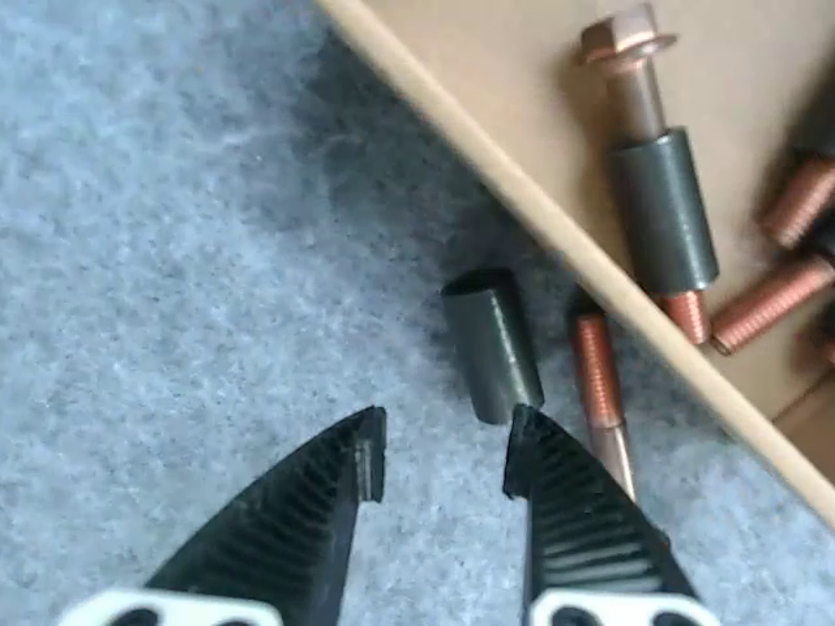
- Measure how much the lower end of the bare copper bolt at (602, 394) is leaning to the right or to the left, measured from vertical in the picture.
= 11 degrees right
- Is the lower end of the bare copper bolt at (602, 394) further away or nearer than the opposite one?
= further away
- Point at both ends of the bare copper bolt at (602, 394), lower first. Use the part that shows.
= (623, 501) and (582, 293)
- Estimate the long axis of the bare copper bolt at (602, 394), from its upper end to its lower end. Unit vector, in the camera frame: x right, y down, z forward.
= (0.24, 0.95, 0.18)
